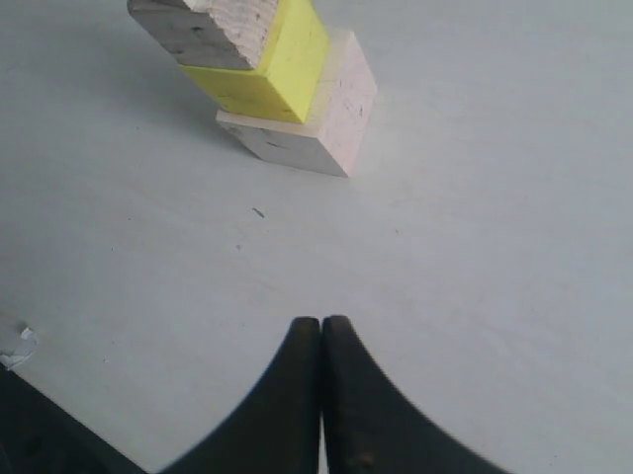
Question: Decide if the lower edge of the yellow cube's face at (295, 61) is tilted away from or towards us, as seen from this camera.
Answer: away

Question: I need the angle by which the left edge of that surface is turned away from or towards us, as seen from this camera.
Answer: towards by 61°

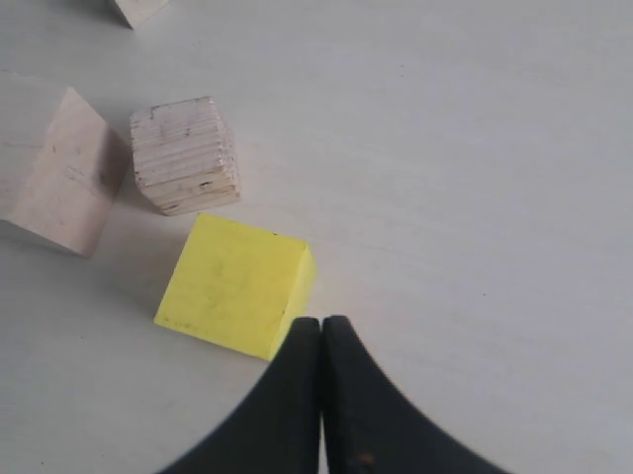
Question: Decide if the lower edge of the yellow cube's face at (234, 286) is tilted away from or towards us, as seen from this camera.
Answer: towards

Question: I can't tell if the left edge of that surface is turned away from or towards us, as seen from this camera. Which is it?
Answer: away

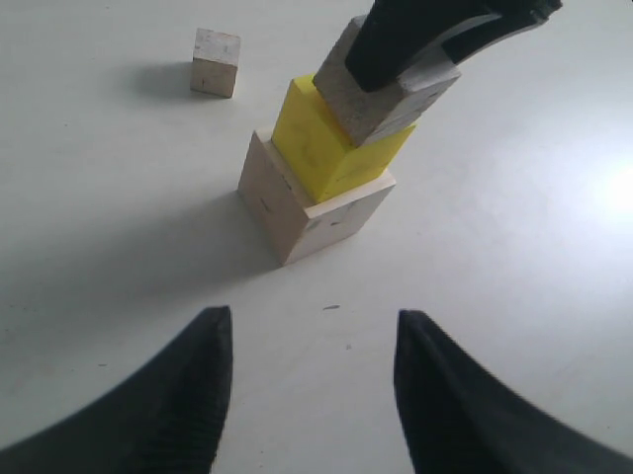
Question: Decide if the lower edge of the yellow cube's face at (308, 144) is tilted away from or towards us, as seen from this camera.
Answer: away

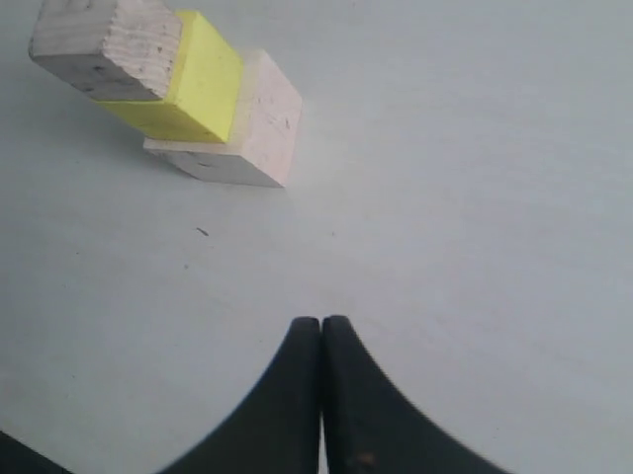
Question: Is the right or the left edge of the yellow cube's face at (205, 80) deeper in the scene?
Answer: right

